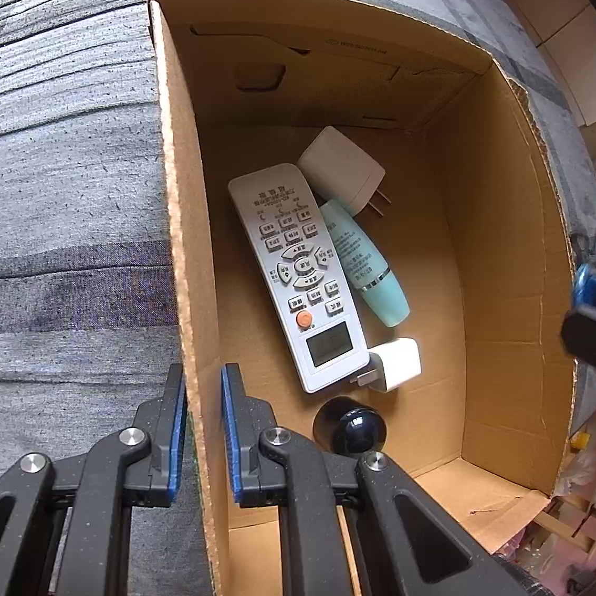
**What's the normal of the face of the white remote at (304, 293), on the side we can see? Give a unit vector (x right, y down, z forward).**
[0.34, 0.01, -0.94]

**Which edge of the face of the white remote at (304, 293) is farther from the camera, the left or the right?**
the right edge

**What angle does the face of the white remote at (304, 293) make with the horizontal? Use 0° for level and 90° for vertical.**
5°

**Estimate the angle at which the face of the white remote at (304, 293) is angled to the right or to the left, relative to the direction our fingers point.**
to the right by 2°

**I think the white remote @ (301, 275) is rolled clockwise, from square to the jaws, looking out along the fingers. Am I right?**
no

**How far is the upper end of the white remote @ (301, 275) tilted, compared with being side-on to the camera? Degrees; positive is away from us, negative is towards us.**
-5

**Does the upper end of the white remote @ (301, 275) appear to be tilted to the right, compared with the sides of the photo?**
no

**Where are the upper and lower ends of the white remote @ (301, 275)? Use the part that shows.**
(259, 168) and (336, 384)

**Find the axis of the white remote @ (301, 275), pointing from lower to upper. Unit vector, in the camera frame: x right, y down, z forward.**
[-0.33, -0.93, -0.13]

